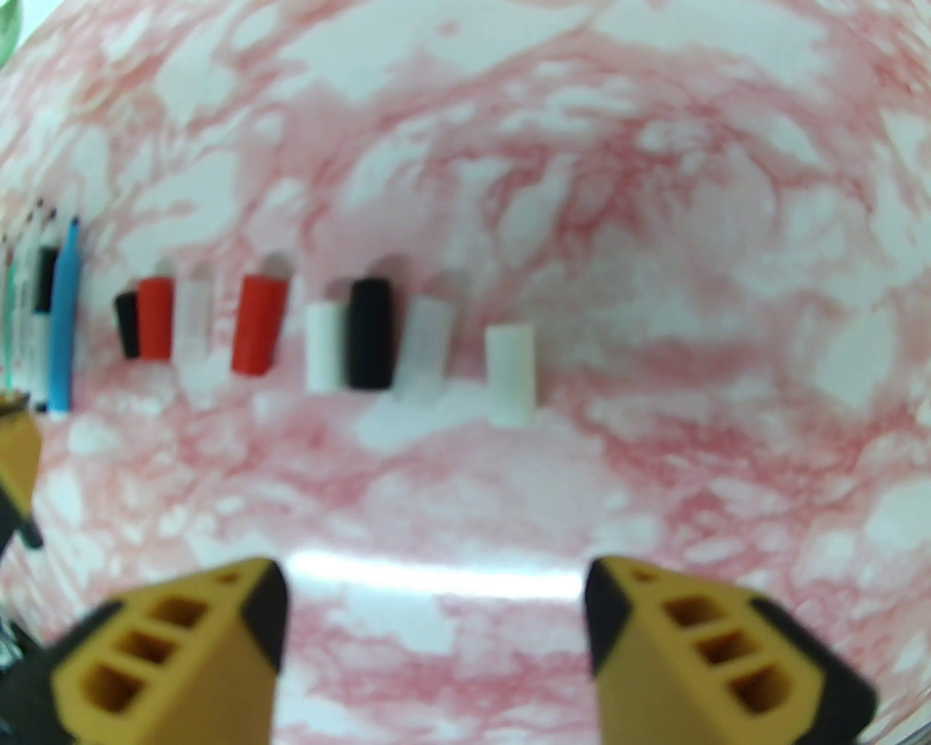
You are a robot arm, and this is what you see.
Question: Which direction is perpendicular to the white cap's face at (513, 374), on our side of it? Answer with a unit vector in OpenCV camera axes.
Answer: [-0.14, 0.09, -0.99]

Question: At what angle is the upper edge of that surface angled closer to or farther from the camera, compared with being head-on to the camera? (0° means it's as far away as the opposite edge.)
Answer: closer to the camera by 5°

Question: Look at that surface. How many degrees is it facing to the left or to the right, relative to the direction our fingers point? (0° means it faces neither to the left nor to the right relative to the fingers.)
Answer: to the left by 12°

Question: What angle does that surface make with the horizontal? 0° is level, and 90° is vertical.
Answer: 4°

